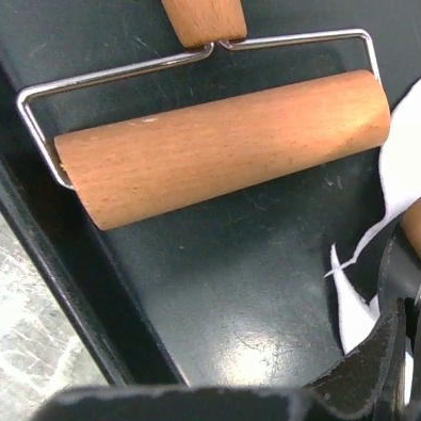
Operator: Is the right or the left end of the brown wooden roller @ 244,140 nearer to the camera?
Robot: the left end
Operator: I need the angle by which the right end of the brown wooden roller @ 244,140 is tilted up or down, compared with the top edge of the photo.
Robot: 16 degrees up
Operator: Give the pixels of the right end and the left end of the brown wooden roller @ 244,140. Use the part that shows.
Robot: 386,98 and 75,190
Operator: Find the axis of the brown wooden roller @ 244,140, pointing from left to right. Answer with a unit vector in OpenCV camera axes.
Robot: (0.92, -0.37, 0.08)
